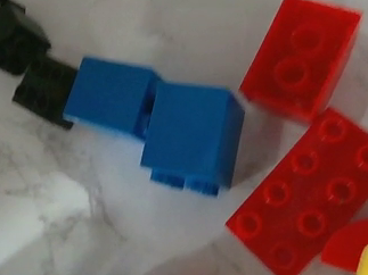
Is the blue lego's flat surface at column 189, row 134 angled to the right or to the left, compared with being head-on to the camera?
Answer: to the left
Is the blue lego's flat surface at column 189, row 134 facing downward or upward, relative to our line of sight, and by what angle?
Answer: 14° upward
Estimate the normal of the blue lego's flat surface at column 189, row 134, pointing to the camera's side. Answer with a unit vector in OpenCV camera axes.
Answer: x=-0.31, y=-0.23, z=-0.92
